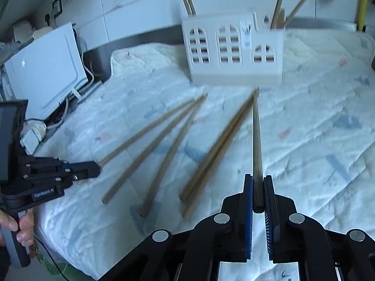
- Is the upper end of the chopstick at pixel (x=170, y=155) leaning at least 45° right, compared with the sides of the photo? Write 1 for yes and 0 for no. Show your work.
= Ends: upper (x=205, y=95); lower (x=141, y=216)
Result: 0
